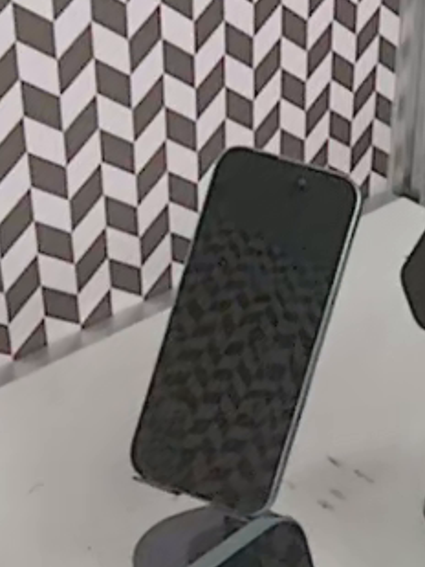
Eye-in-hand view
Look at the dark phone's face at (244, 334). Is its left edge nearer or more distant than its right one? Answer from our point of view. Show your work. Normal (right, down, forward): x=-0.31, y=-0.09, z=-0.95
Result: more distant
